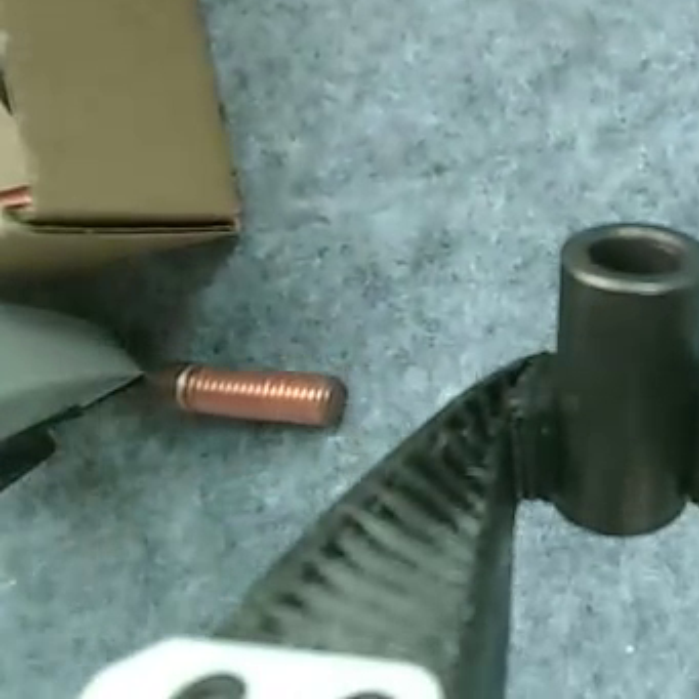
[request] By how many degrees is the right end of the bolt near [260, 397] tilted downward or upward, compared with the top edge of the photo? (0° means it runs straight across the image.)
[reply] down by 5°
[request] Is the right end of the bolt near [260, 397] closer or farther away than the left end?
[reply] closer
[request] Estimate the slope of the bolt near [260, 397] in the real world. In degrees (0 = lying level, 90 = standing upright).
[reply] 1°
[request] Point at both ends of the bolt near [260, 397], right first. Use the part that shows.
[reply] [345, 404] and [170, 390]
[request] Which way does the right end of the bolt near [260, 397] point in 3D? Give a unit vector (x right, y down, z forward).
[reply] [0.85, 0.08, -0.52]
